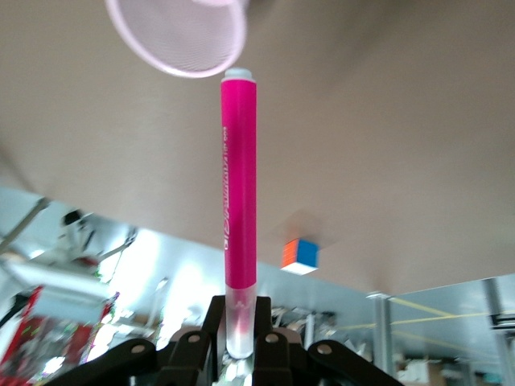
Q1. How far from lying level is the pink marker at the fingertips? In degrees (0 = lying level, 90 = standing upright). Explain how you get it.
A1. Ends: upper (238, 68); lower (241, 359)
Axis, lower to upper (right, down, forward): [0.01, -0.96, -0.28]
Up: [-0.14, 0.85, -0.51]
Result: 42°

